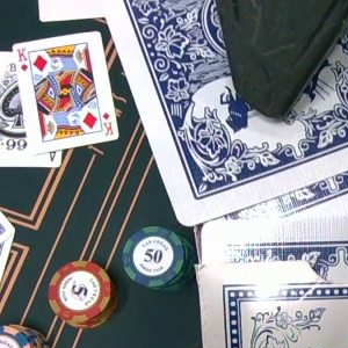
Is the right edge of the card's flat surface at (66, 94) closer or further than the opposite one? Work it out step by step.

Normal (right, down, forward): (-0.32, -0.33, -0.89)
Result: Closer

